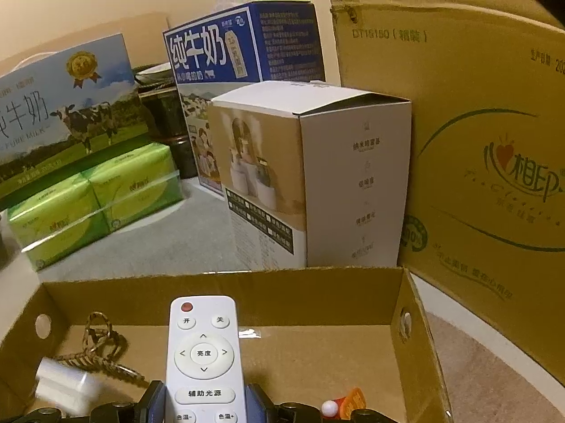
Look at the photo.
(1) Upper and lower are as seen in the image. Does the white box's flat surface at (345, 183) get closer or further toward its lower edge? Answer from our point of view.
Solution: Further.
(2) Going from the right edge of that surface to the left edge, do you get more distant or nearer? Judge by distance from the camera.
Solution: Nearer.
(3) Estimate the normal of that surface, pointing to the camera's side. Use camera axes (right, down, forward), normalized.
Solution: [0.58, 0.34, -0.74]
